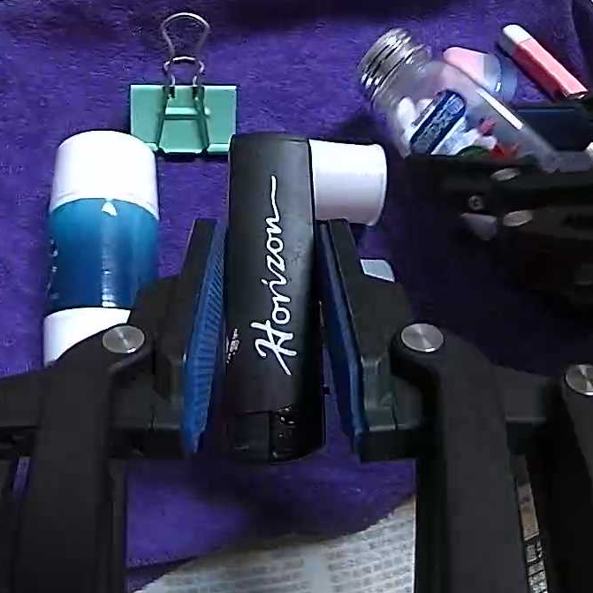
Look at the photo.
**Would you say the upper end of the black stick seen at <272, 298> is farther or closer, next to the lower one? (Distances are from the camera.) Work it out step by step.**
Ends: upper <271, 131>; lower <272, 463>
Axis, lower to upper (right, down, forward): x=-0.02, y=-0.94, z=0.34
Result: Farther

